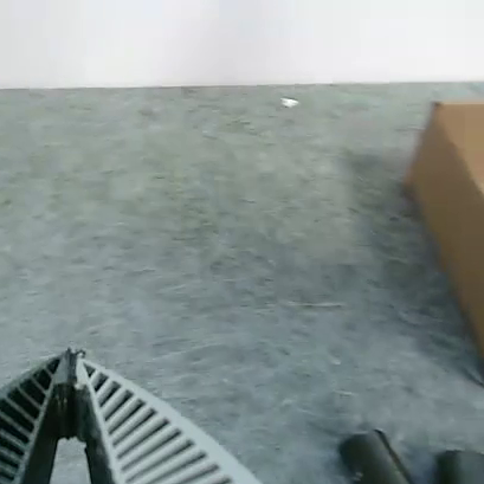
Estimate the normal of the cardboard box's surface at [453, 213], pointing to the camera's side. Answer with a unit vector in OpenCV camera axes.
(-0.99, -0.04, -0.09)
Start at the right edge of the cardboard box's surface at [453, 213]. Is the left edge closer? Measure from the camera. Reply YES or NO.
NO
